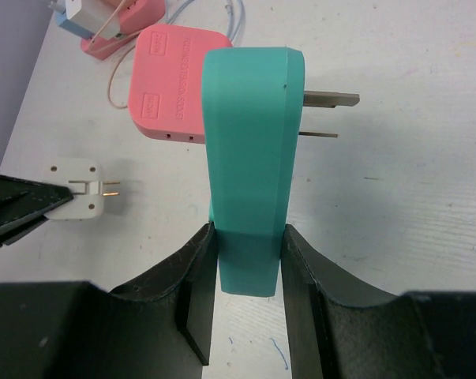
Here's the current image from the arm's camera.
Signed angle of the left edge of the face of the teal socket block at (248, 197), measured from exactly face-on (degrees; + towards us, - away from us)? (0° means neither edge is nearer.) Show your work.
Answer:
Normal (right, down, forward): x=-0.09, y=0.67, z=-0.74
Result: -5
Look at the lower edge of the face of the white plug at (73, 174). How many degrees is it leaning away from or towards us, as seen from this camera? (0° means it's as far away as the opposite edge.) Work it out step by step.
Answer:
Normal (right, down, forward): x=0.37, y=-0.21, z=-0.91
Result: 15° towards
